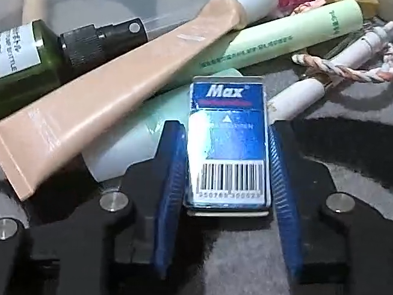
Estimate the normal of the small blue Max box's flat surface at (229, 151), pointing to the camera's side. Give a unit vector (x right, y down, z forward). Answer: x=-0.02, y=-0.32, z=-0.95
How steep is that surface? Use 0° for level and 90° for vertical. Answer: 13 degrees.
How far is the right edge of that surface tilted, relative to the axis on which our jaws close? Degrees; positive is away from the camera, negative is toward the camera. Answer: 2
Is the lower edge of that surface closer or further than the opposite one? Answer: Closer.
